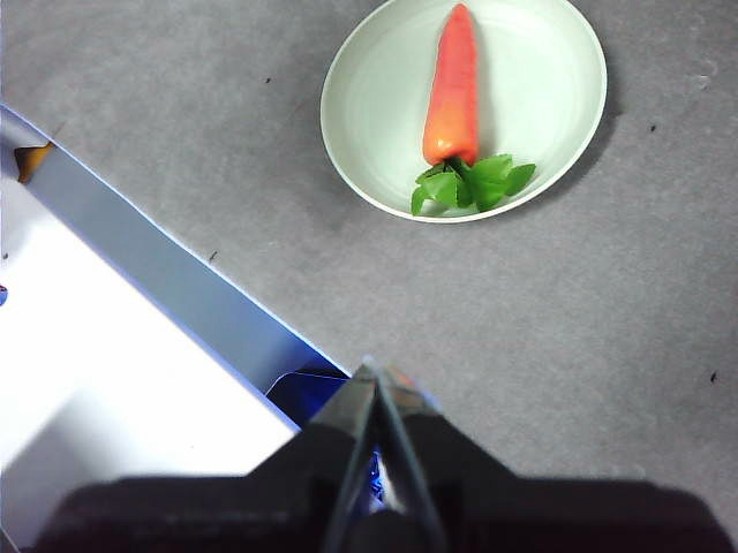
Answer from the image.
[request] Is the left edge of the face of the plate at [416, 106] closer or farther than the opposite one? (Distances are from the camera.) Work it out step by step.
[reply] Normal (right, down, forward): (-0.28, -0.27, -0.92)
Result: Farther
